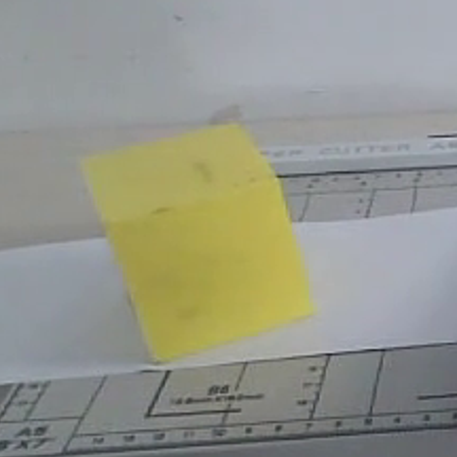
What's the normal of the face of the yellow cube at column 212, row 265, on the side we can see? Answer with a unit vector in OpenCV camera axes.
[0.24, 0.40, -0.88]
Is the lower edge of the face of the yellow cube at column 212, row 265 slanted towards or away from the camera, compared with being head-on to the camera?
away
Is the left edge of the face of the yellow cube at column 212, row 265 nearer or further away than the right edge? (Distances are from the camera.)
nearer
